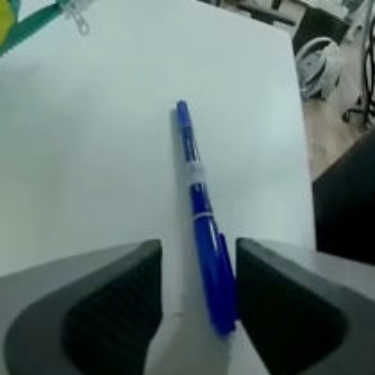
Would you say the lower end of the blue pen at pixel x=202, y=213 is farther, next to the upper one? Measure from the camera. no
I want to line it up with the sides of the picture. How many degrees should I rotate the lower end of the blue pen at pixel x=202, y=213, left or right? turn it 12° left
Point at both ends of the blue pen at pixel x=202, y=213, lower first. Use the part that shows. x=230, y=335 and x=179, y=100
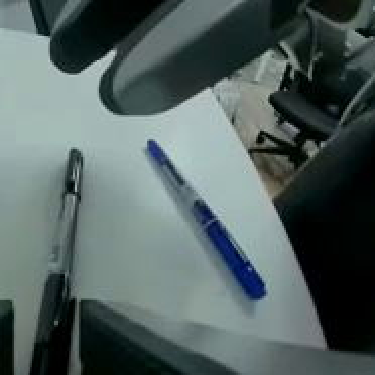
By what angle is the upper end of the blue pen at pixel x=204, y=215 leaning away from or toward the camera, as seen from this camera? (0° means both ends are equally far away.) 35° away
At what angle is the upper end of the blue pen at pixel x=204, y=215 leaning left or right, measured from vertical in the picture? 36° left
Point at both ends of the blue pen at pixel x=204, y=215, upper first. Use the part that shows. x=148, y=141 and x=261, y=298
